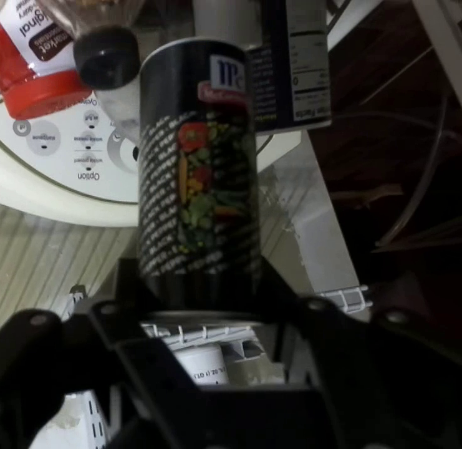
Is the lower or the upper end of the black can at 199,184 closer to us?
lower

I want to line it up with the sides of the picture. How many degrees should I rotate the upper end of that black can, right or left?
turn it 1° right

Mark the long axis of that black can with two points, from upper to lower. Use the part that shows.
197,37 and 201,323

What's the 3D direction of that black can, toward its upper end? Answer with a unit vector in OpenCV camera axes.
x=-0.03, y=-0.98, z=0.21

